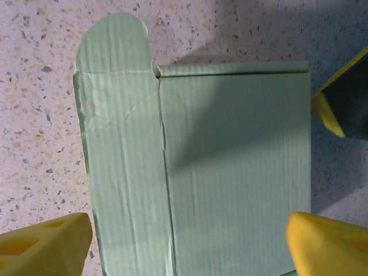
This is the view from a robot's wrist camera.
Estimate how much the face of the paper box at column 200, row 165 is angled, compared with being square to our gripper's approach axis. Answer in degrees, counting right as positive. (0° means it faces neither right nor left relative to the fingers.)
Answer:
20
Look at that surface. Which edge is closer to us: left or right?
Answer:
The left edge.
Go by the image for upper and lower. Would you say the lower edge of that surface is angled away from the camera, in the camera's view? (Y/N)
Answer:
Y
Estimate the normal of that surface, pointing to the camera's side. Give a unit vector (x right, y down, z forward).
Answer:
(0.31, 0.10, -0.94)
